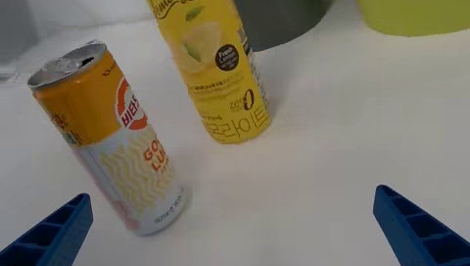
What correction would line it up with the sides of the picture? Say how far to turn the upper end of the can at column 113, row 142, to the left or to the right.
Turn it 31 degrees to the right

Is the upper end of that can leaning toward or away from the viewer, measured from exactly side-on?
Toward the viewer

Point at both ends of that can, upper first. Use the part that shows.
column 62, row 55 and column 165, row 226

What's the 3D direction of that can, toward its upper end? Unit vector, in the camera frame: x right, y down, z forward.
x=-0.33, y=-0.78, z=-0.53

